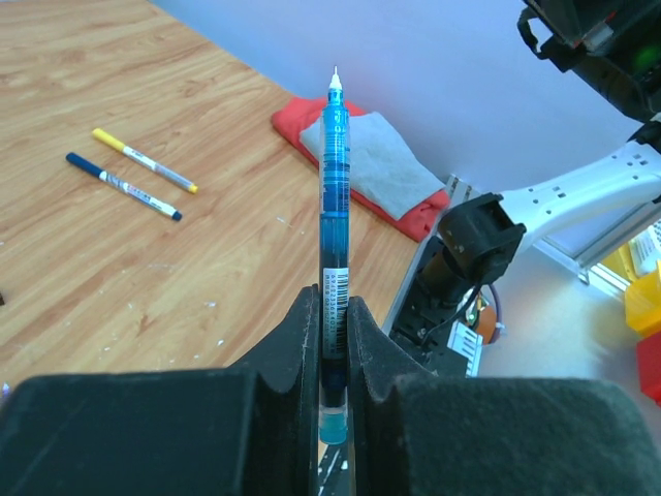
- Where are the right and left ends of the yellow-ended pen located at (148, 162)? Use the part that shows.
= (197, 190) and (93, 131)
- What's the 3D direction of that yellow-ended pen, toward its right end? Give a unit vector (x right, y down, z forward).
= [0.87, 0.50, 0.03]
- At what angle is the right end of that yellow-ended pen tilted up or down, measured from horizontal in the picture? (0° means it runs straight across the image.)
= Down by 30 deg.
